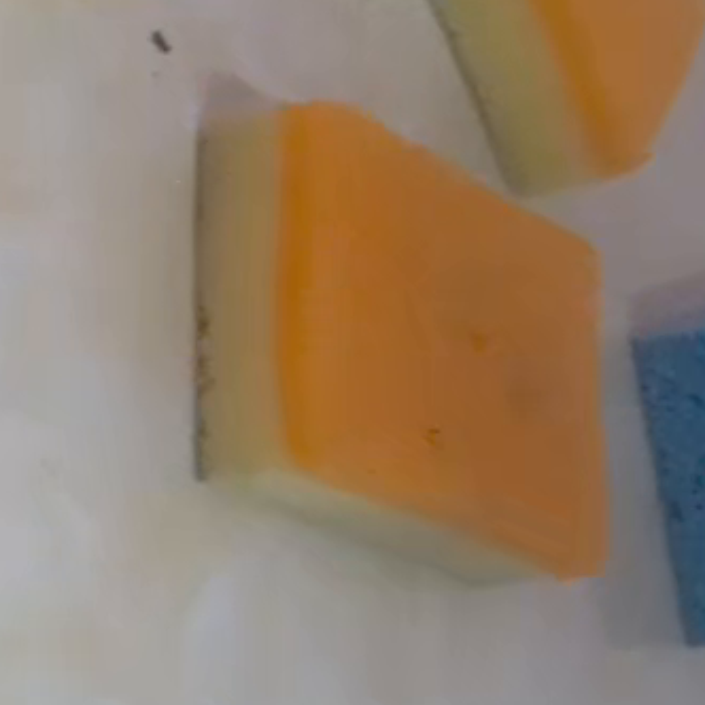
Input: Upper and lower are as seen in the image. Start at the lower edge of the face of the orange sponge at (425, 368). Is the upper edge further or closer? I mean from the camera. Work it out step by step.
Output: Normal (right, down, forward): x=0.90, y=-0.15, z=-0.40
Result: Further.
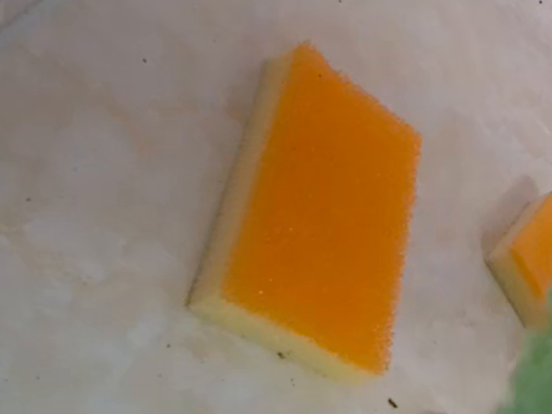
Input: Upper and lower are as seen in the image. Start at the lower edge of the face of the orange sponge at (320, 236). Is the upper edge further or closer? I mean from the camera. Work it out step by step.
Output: Normal (right, down, forward): x=0.61, y=-0.34, z=-0.72
Result: Further.
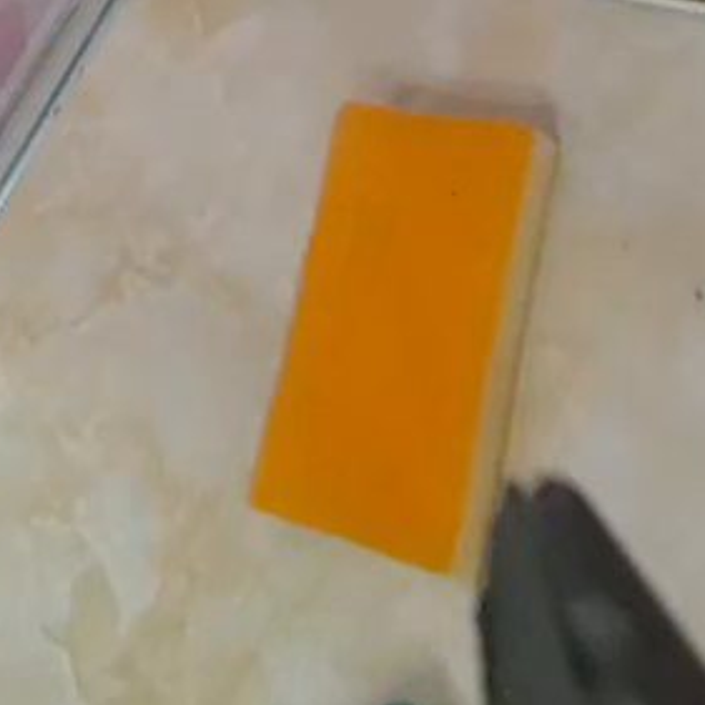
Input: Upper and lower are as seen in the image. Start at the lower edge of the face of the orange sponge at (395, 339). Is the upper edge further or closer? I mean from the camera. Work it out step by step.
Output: Normal (right, down, forward): x=-0.50, y=-0.23, z=-0.84
Result: Further.
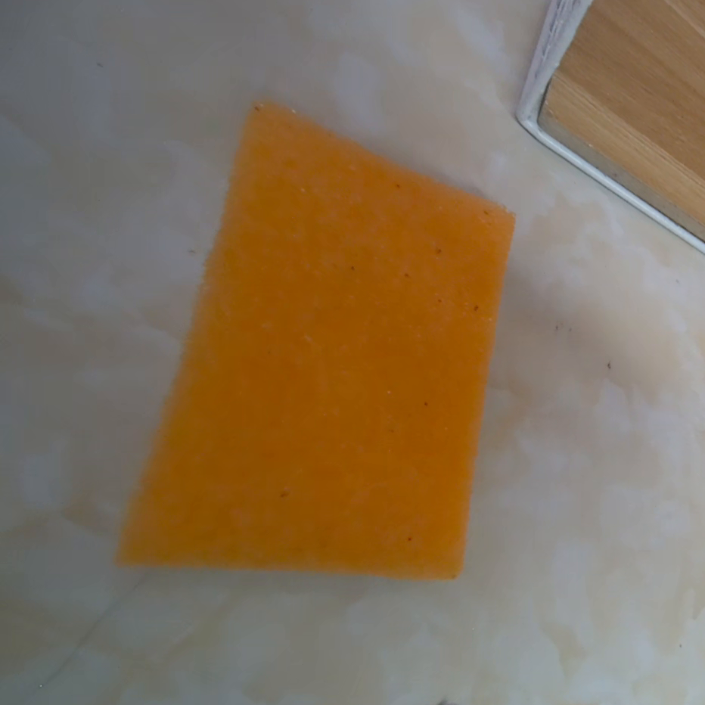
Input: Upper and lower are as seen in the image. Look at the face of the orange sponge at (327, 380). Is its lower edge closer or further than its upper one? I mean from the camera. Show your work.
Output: Normal (right, down, forward): x=0.11, y=-0.27, z=-0.96
Result: Closer.
